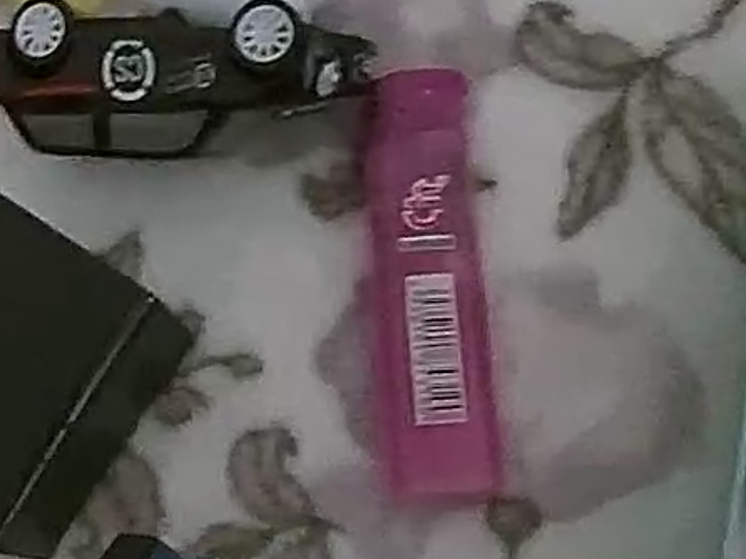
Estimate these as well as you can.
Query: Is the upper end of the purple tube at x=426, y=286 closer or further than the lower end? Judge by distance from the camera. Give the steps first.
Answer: Ends: upper x=411, y=70; lower x=444, y=503
Axis, lower to upper (right, down, forward): x=-0.06, y=-0.94, z=0.32
Result: further
